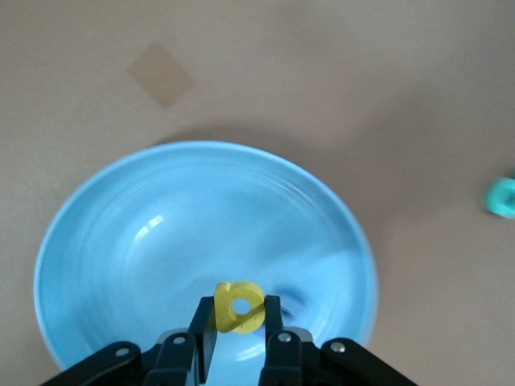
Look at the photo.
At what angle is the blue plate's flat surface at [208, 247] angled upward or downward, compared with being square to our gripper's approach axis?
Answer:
11 degrees down
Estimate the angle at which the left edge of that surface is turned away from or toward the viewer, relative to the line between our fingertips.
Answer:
3 degrees toward
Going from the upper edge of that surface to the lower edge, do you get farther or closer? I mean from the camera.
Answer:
farther
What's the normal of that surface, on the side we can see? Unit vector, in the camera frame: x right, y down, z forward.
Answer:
[0.04, 0.27, -0.96]
